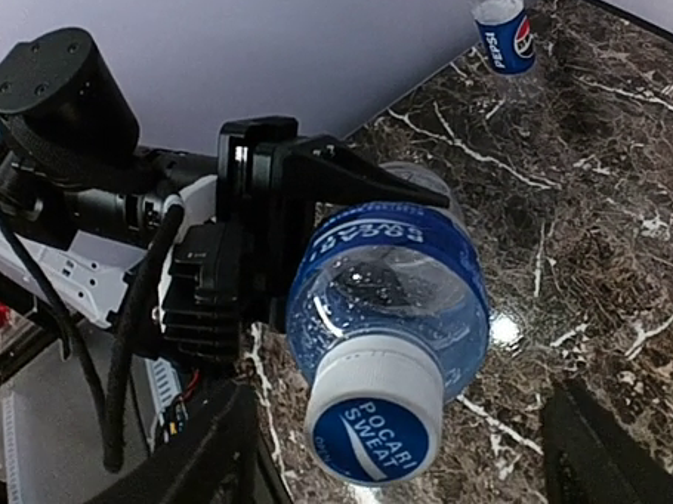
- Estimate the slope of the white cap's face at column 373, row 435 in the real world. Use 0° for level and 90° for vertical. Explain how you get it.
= Normal (right, down, forward): (-0.17, 0.30, -0.94)
Up: (-0.44, -0.48, -0.76)
Result: 50 deg
